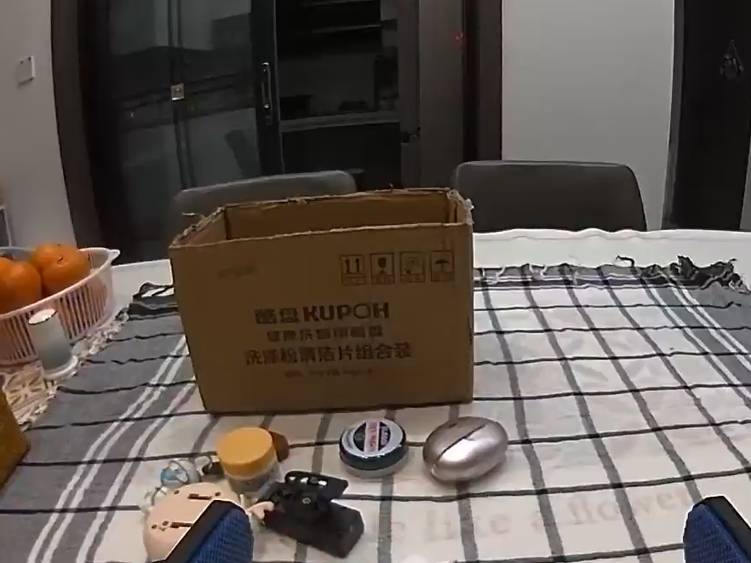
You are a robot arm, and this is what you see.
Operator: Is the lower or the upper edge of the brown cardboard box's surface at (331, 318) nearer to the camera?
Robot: upper
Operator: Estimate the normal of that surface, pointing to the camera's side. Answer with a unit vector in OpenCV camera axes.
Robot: [-0.05, 0.36, -0.93]
